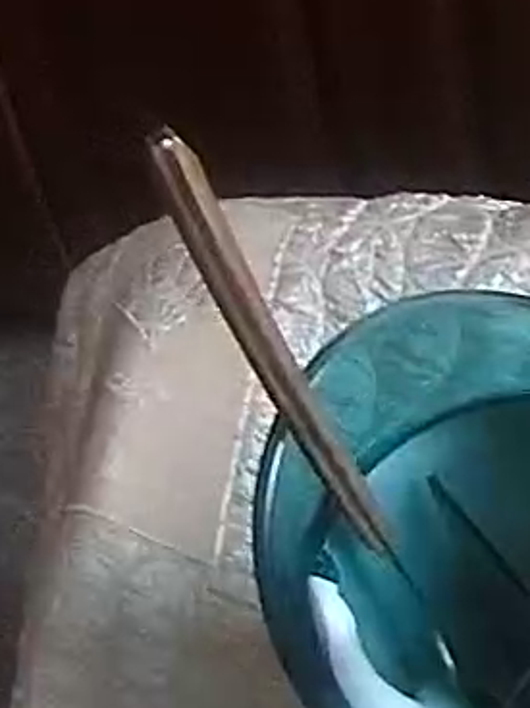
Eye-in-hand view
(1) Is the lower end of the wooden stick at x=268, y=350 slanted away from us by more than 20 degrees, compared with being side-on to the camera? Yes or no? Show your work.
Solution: Ends: lower x=395, y=561; upper x=159, y=130
Axis, upper to lower (right, down, forward): [0.45, 0.75, 0.49]
Result: Yes
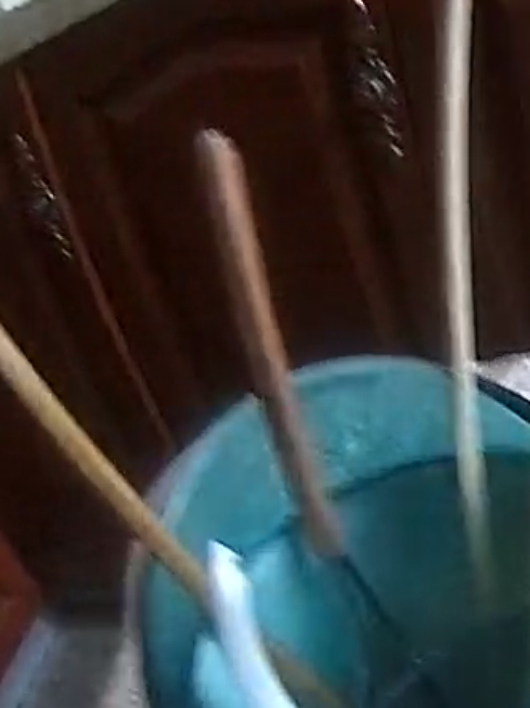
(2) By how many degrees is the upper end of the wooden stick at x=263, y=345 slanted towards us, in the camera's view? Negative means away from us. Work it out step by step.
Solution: Ends: upper x=215, y=125; lower x=333, y=561
Axis, lower to upper (right, down, forward): [-0.32, -0.94, -0.11]
Result: 6
